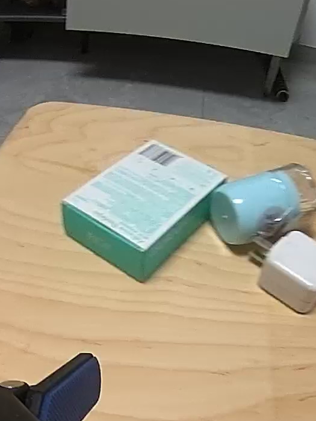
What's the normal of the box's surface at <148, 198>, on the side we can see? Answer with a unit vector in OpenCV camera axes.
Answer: (0.08, -0.74, -0.67)
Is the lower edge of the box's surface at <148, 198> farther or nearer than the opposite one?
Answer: Nearer.
